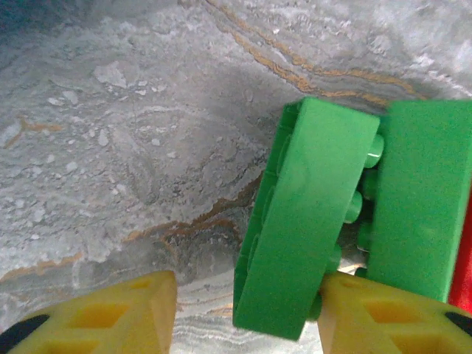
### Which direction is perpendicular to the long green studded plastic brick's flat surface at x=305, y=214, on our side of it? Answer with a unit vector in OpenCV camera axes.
x=-0.05, y=0.15, z=-0.99

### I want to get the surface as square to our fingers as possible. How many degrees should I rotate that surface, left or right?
Turn it 1 degree right.

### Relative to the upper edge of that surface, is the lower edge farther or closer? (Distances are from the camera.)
Farther.

